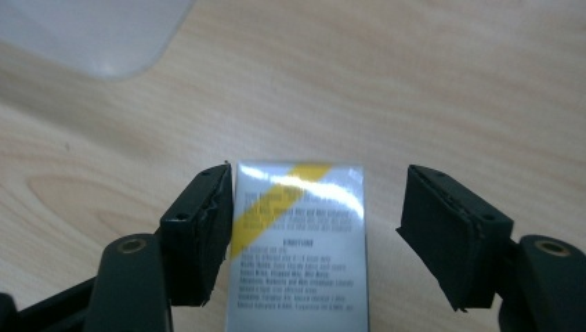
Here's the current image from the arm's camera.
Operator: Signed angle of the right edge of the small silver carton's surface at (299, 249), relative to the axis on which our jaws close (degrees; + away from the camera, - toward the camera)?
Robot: -3
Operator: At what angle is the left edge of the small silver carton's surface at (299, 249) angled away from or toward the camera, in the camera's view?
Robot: Away by 1°
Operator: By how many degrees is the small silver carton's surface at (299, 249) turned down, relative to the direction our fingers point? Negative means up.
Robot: -32
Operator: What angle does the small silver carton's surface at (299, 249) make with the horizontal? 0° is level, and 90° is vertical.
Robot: 5°
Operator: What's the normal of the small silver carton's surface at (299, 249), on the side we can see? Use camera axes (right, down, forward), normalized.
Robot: [-0.04, -0.25, -0.97]
